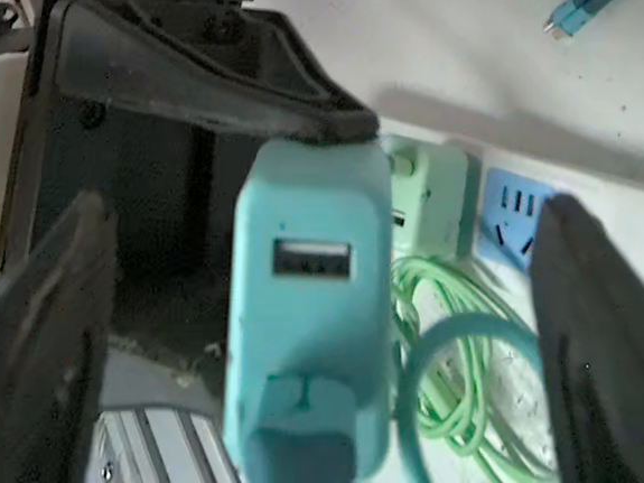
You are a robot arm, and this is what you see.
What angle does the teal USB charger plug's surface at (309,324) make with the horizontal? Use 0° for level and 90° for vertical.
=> 43 deg
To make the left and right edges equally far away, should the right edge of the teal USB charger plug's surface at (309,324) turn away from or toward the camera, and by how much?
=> turn it 4 deg away from the camera
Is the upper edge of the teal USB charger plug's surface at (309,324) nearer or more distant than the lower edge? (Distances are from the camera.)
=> nearer
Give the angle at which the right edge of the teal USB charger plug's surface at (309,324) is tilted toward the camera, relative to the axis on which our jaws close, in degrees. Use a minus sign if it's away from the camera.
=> 4
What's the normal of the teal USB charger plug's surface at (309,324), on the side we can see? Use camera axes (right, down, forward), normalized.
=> (-0.06, 0.26, -0.96)
